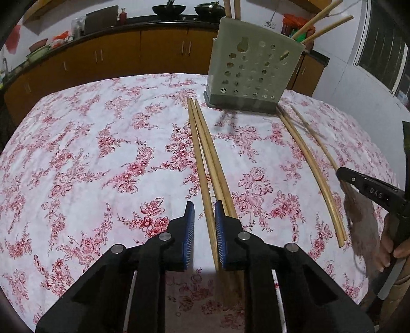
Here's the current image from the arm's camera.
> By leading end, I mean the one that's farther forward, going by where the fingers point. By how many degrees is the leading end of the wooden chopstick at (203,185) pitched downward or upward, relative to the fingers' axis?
up by 38 degrees
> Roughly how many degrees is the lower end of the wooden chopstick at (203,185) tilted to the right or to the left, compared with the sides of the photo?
right by 10 degrees
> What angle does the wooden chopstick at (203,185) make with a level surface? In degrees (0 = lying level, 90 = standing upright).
0 degrees
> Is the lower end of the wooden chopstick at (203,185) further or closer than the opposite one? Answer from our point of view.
closer
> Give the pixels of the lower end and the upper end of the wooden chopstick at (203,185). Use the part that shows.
(219,270) and (188,99)
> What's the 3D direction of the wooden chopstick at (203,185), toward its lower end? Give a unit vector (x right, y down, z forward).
[0.16, 0.79, -0.59]
